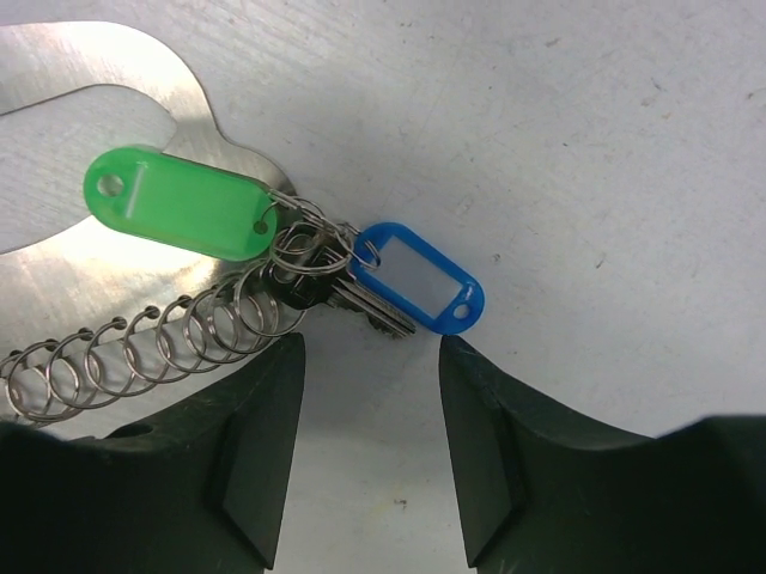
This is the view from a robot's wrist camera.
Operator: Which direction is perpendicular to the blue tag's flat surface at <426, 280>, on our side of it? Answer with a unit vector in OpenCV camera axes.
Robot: (0.14, 0.37, -0.92)
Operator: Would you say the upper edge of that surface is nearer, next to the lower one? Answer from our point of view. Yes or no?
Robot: Yes
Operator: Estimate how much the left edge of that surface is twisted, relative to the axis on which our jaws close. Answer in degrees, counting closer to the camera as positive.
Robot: 8
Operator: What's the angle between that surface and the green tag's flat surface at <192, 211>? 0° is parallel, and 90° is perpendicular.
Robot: 14°
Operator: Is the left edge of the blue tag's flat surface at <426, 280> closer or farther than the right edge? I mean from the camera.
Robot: Closer
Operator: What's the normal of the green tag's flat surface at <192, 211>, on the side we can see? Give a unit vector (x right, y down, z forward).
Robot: (0.19, 0.14, -0.97)
